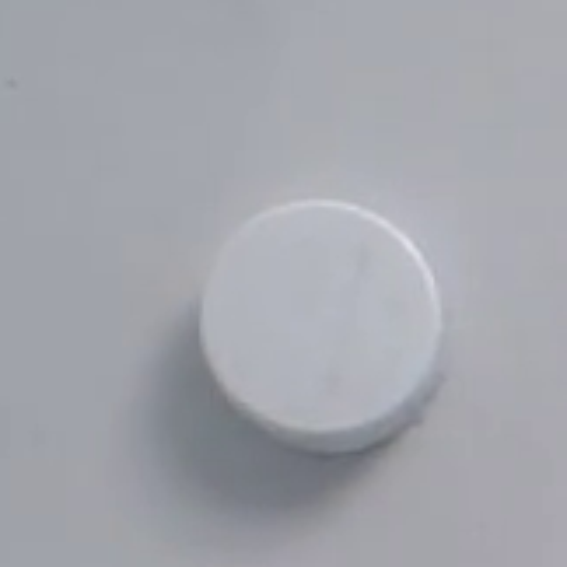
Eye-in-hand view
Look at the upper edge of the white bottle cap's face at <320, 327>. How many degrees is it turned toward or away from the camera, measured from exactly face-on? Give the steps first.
Normal (right, down, forward): (-0.05, -0.29, -0.96)
Result: Away from the camera by 16°.
